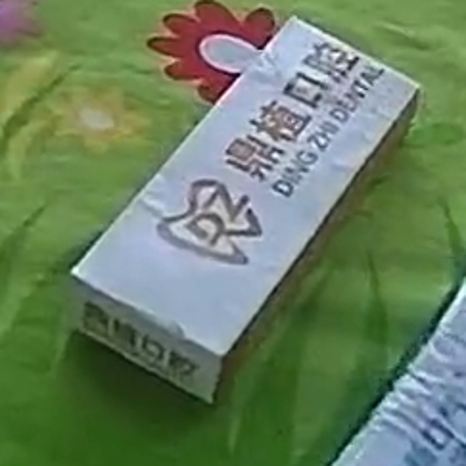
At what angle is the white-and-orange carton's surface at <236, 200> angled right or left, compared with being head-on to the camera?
Right by 7 deg
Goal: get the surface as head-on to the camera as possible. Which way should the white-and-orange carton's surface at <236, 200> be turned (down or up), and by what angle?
Turn it down by 40 deg
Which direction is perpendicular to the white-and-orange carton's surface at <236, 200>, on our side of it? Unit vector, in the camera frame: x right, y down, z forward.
x=0.09, y=-0.62, z=-0.78
